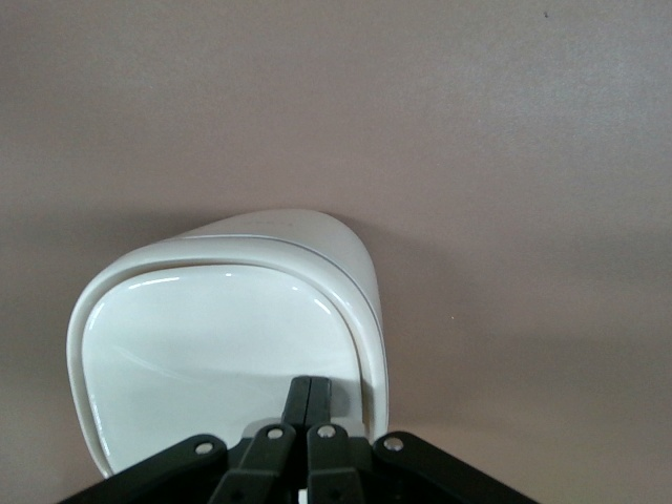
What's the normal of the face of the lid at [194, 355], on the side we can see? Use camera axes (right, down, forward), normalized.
[-0.13, 0.31, -0.94]

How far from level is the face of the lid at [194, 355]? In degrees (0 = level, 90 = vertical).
5°

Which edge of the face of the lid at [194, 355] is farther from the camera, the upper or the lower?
lower

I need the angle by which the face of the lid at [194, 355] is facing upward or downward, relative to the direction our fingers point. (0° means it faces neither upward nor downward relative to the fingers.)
down by 11°

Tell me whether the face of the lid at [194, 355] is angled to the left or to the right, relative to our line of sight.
left

